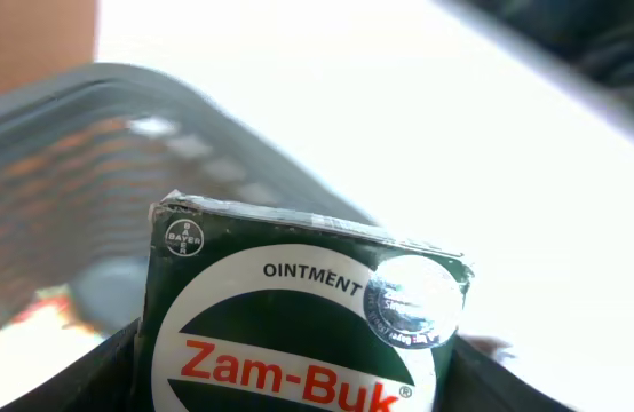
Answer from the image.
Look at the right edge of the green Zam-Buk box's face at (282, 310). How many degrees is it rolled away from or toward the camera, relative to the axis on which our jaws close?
Toward by 3°.
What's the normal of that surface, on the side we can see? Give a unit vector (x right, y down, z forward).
x=0.06, y=0.03, z=-1.00
